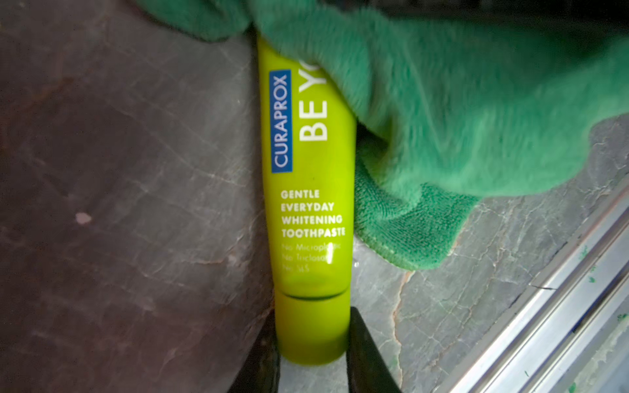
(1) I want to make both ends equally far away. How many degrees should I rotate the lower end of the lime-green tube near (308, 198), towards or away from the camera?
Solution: Turn it towards the camera by 6°.
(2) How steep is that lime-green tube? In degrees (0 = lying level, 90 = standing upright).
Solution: 3°.
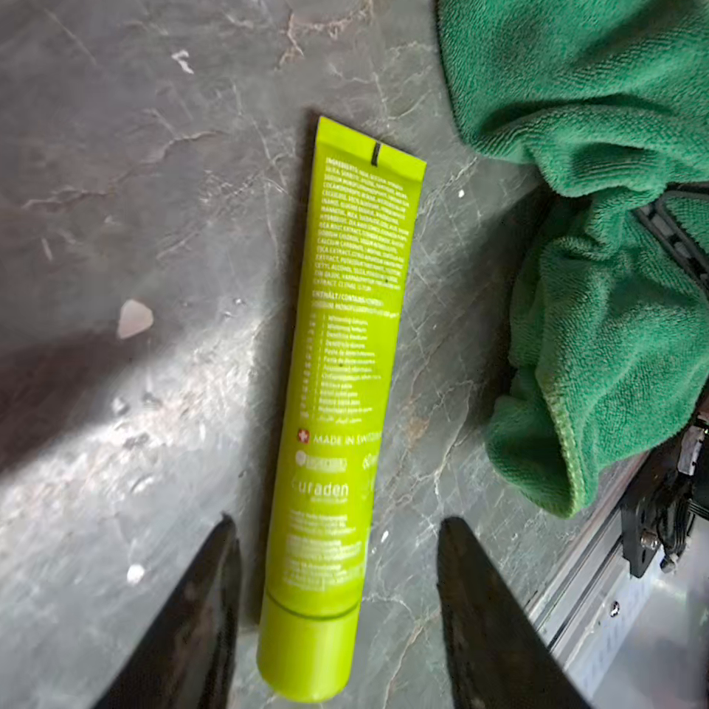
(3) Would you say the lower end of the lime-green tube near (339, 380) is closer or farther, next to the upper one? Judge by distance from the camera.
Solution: Farther.
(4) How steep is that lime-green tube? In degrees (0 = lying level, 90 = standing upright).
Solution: 5°.
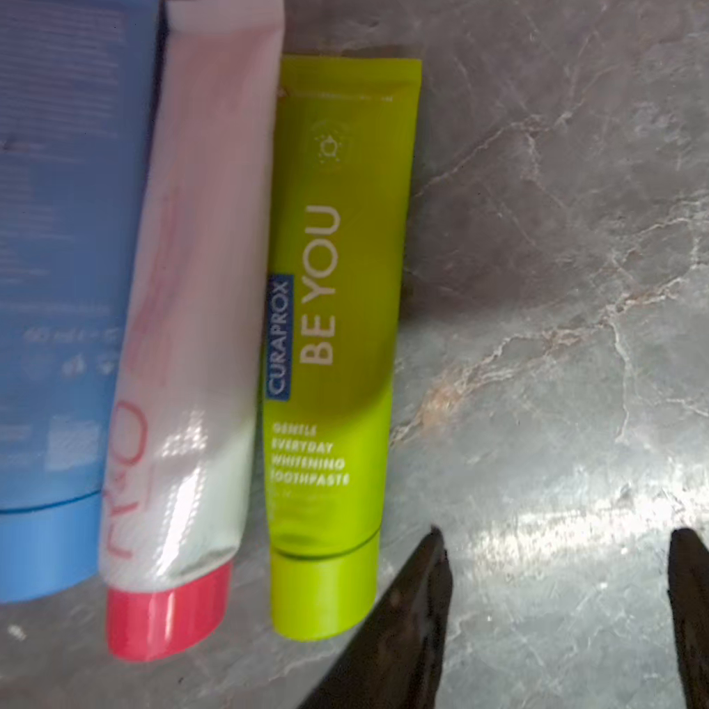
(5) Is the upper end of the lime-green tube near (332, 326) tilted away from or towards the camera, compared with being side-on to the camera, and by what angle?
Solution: Towards by 5°.
